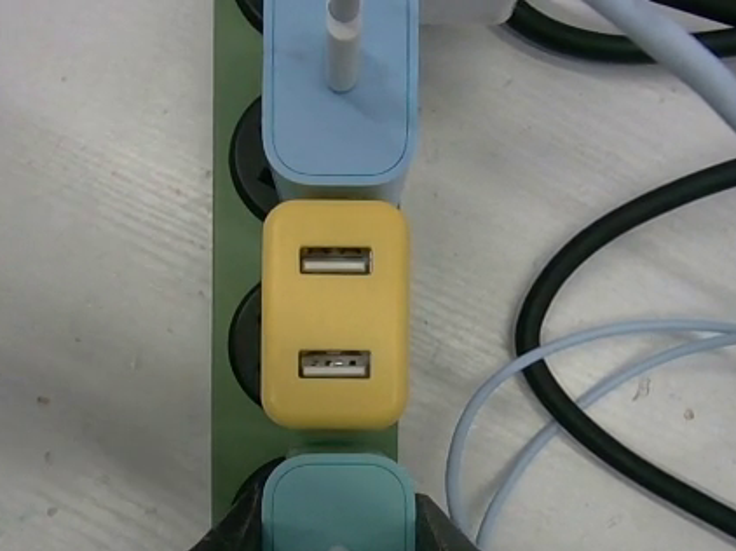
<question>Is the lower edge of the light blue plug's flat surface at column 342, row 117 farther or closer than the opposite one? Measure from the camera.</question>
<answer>closer</answer>
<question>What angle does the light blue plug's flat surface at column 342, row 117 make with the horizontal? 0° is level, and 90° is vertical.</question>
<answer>2°</answer>
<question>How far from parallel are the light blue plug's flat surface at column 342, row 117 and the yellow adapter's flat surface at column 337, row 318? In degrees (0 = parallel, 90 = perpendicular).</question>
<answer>0°</answer>
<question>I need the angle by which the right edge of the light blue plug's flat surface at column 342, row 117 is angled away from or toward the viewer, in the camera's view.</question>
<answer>0°</answer>
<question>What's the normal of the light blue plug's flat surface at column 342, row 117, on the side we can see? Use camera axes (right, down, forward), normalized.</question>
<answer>(0.03, -0.21, -0.98)</answer>
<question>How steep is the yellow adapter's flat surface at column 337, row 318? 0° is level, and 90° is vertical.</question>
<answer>2°</answer>
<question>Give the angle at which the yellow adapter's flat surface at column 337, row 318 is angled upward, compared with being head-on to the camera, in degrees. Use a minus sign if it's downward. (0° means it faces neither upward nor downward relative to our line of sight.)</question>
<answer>9</answer>
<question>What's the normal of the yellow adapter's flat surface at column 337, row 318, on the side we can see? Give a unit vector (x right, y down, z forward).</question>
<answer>(0.02, -0.22, -0.98)</answer>
